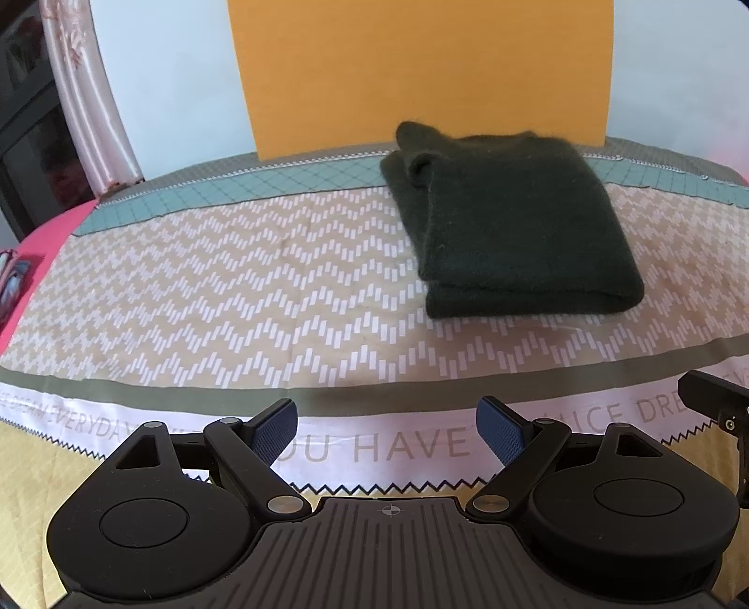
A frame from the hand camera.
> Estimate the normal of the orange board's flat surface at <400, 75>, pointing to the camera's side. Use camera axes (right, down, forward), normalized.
[0.02, 0.68, -0.73]
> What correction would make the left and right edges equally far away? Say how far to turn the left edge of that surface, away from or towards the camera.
Turn it 4° away from the camera
